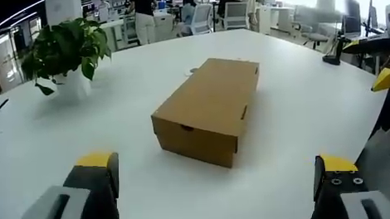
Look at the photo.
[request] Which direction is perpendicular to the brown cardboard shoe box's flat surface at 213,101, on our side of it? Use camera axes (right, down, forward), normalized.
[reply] (-0.09, -0.80, -0.60)
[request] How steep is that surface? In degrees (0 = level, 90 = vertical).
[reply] 1 degree.
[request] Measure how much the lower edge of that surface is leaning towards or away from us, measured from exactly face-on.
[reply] 55 degrees towards us.
